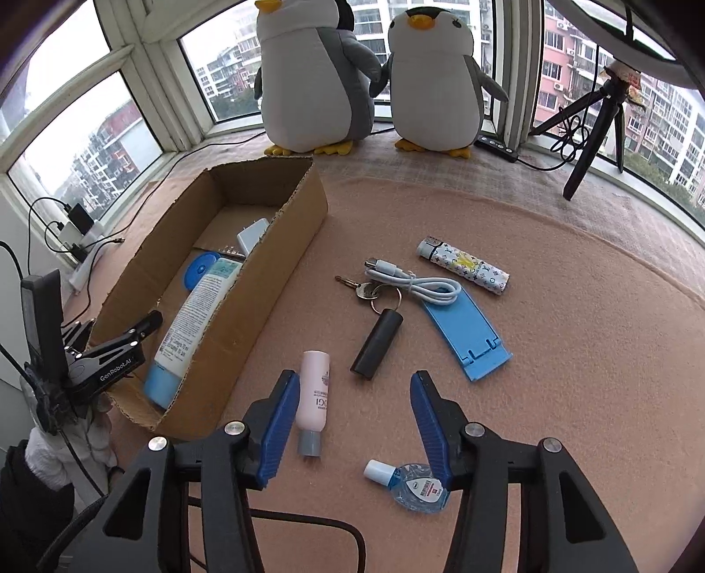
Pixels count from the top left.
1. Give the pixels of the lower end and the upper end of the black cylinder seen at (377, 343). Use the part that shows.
(359, 376) and (395, 310)
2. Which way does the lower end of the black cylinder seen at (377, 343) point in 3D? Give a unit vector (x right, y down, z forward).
x=-0.49, y=0.78, z=-0.39
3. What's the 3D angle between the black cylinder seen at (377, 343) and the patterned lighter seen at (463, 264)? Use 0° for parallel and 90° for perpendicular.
81°.
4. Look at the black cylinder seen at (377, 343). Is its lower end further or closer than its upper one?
Closer.
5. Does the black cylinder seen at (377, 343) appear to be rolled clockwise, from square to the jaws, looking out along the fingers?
Yes.
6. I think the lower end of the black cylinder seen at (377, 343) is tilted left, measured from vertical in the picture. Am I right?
Yes.
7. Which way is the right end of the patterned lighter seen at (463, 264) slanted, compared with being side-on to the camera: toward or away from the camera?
Toward.
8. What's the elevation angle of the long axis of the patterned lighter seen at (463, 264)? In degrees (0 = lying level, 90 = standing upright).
0°.
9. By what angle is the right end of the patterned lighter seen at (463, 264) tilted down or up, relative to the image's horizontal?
Down by 28°.
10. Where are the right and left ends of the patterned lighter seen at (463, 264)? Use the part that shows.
(505, 288) and (419, 242)
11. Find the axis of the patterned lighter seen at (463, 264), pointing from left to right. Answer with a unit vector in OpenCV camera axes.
x=0.77, y=0.46, z=-0.45
